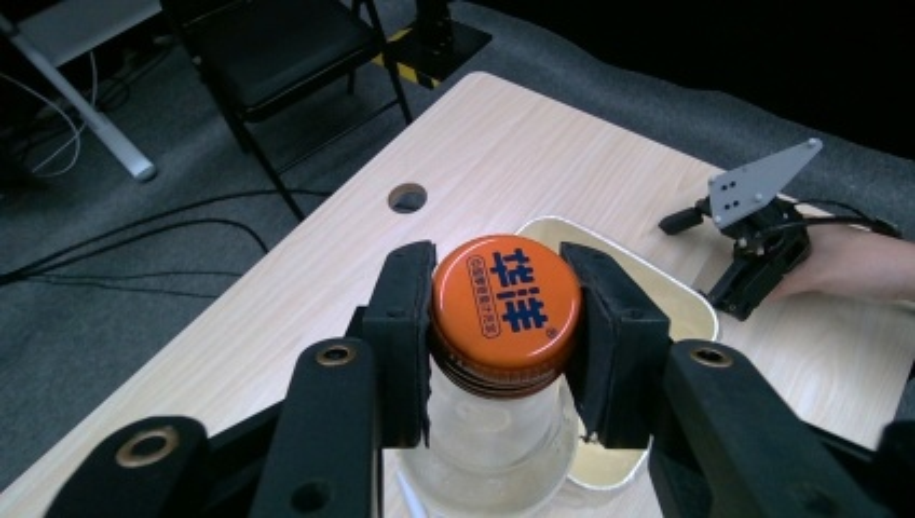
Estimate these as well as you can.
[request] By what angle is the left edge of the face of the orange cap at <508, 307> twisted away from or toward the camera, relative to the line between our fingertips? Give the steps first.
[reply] Normal (right, down, forward): [0.00, -0.58, -0.81]
Line between the fingertips: [1.00, 0.00, 0.00]
Result: 0 deg
